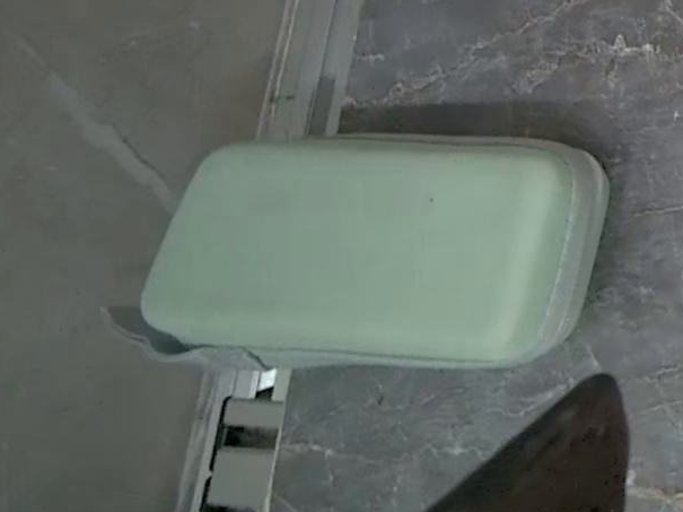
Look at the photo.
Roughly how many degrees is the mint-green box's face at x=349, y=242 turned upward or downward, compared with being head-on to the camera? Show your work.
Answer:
Normal (right, down, forward): x=-0.73, y=-0.09, z=-0.67
Result: Up by 8°
